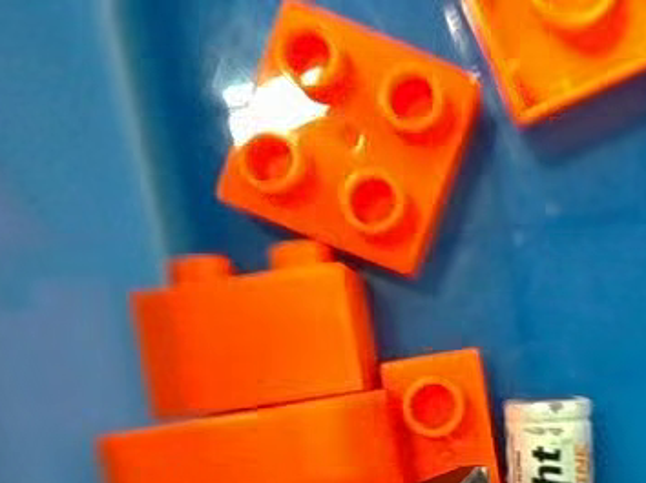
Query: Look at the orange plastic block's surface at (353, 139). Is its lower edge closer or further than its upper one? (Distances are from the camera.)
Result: Closer
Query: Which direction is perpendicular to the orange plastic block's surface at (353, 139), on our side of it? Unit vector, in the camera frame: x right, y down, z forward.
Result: x=-0.09, y=-0.08, z=-0.99
